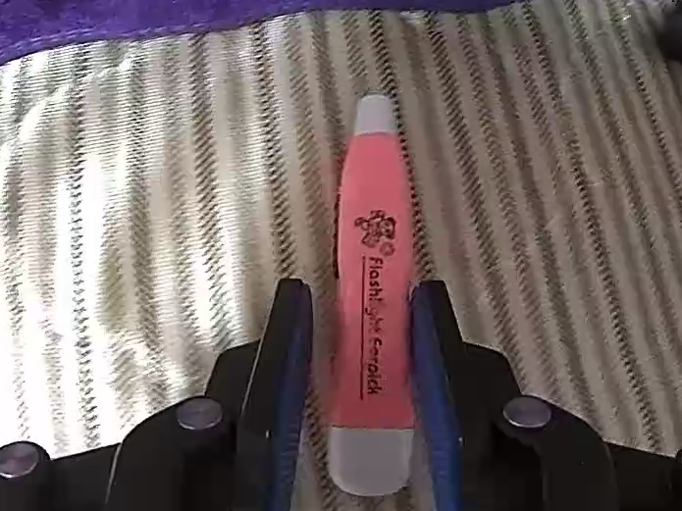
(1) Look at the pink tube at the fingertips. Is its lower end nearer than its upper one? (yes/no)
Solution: Yes.
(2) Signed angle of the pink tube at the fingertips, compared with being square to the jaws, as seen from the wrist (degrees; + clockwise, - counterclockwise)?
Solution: 2
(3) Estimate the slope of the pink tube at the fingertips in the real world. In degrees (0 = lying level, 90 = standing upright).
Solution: 2 deg.
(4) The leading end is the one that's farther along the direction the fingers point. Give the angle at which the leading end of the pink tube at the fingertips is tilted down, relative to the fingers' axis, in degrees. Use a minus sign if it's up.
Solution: -52
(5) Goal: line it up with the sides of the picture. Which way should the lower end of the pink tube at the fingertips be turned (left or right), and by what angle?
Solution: Turn it 1 deg right.
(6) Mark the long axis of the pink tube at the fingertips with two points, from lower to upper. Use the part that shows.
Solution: 367,495 and 376,95
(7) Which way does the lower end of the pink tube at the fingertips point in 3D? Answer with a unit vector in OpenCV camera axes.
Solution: [-0.04, 0.98, -0.22]
